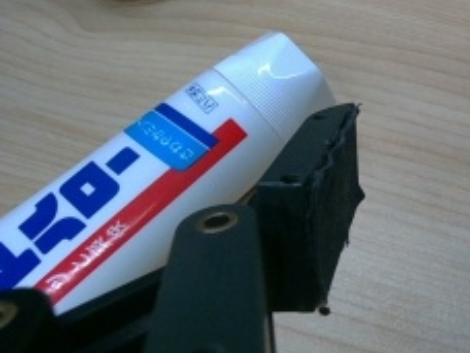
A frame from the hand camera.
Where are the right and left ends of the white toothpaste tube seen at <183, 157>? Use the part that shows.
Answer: <308, 57> and <9, 296>
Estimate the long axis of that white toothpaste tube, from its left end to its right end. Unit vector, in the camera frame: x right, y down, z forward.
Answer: [0.74, -0.67, -0.06]
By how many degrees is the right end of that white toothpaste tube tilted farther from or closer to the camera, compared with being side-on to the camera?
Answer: Closer by 7 degrees.
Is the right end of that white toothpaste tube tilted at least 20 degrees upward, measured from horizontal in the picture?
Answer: Yes.
